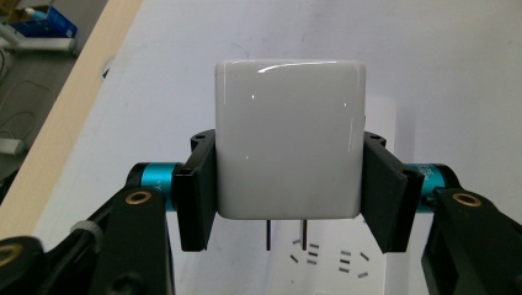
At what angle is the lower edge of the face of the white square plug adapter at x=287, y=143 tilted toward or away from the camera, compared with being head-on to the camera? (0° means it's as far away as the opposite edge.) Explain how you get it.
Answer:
Normal (right, down, forward): x=0.00, y=0.11, z=-0.99
Result: 6 degrees away
